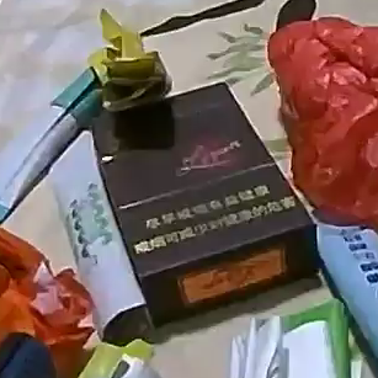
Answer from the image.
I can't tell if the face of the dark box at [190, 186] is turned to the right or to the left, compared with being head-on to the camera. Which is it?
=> left
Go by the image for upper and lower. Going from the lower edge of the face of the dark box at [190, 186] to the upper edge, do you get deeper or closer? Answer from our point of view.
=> deeper
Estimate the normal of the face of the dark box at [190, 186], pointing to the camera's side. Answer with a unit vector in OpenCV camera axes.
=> (-0.15, -0.76, -0.63)
